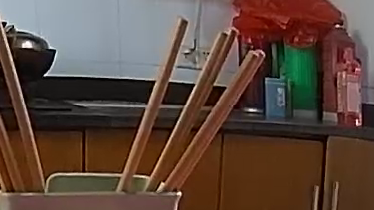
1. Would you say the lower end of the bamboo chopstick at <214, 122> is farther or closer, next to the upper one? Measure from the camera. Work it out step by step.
Ends: lower <167, 192>; upper <259, 50>
Axis, upper to lower (right, down, forward): (-0.54, 0.82, 0.17)
Result: Farther.
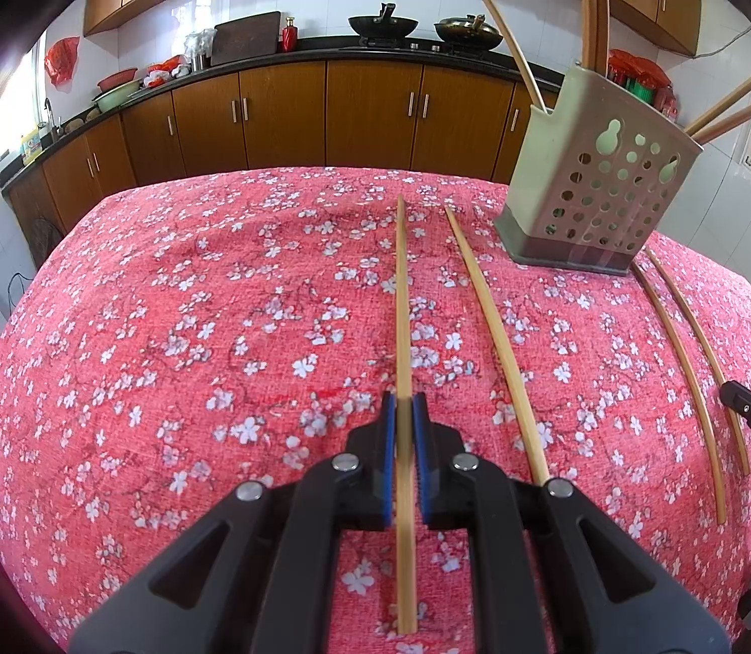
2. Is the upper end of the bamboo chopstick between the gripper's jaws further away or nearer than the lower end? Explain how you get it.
Ends: upper <400, 195>; lower <407, 634>
Axis, lower to upper (right, down, forward): (0.04, -0.79, 0.62)
Result: Further away.
